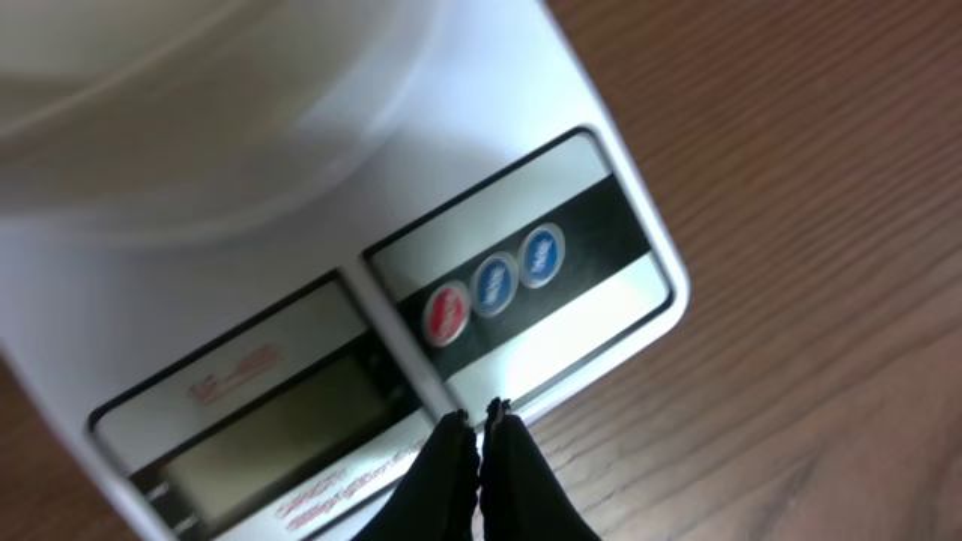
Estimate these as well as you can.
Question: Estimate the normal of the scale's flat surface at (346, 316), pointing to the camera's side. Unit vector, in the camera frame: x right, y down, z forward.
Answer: x=0.16, y=0.06, z=-0.98

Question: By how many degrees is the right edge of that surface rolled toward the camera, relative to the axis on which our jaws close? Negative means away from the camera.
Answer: -10

